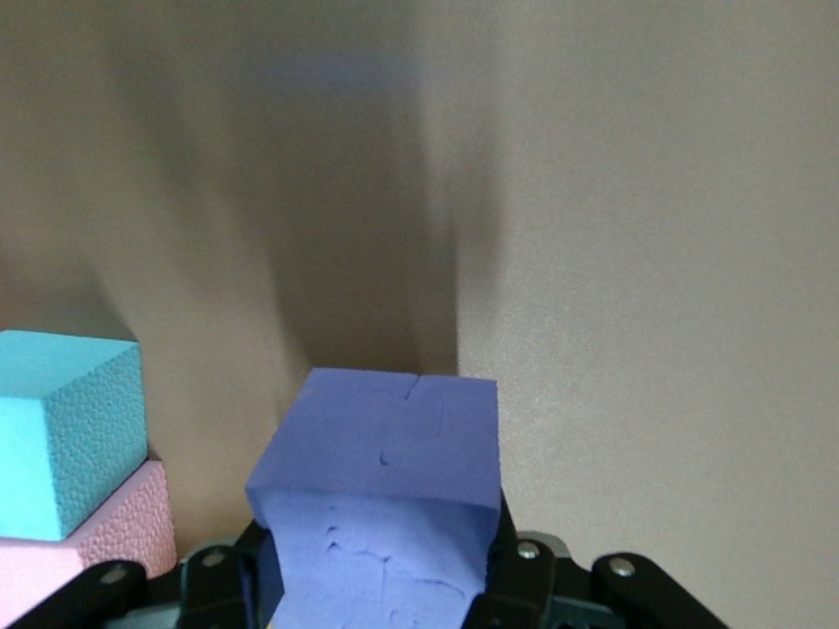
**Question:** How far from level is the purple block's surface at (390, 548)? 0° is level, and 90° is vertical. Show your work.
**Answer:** Normal (right, down, forward): [-0.12, 0.34, -0.93]
Up: [-0.03, 0.27, -0.96]
Result: 6°

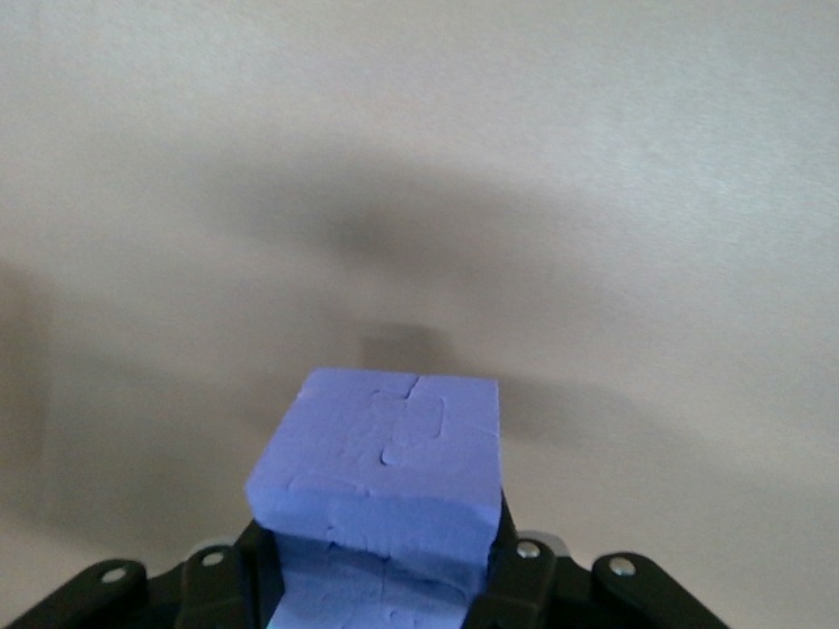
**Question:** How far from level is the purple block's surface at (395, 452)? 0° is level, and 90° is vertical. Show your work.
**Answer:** Normal (right, down, forward): [-0.01, -0.92, -0.39]
Up: [-0.21, 0.24, -0.95]
Result: 82°

